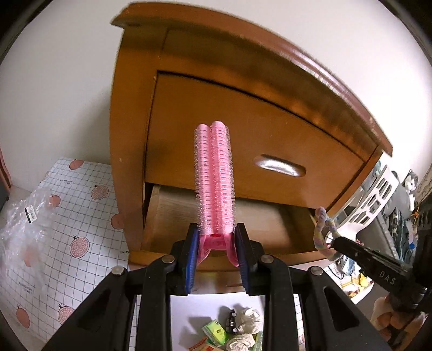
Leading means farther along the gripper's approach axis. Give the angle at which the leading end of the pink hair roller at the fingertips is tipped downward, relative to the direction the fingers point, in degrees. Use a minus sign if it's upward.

-64

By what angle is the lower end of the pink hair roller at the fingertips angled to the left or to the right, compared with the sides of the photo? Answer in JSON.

{"direction": "right", "degrees": 4}

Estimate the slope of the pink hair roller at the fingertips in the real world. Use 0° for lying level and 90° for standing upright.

33 degrees

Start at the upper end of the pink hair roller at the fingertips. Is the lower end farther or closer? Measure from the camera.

closer

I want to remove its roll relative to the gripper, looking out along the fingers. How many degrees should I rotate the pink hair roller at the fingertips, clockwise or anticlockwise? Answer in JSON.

{"turn": "clockwise", "degrees": 4}

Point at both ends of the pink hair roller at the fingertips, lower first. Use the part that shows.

(x=219, y=267) and (x=210, y=121)

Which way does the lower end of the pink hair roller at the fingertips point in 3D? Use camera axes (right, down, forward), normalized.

[0.06, 0.97, -0.25]

